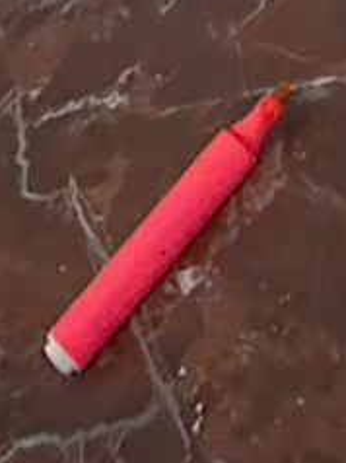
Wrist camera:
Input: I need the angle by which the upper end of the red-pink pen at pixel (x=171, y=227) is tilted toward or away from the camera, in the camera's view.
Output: 0 deg.
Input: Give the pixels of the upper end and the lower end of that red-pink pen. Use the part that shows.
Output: (x=286, y=92) and (x=53, y=365)
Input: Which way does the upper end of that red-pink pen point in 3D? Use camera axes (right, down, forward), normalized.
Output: x=0.69, y=-0.73, z=-0.01
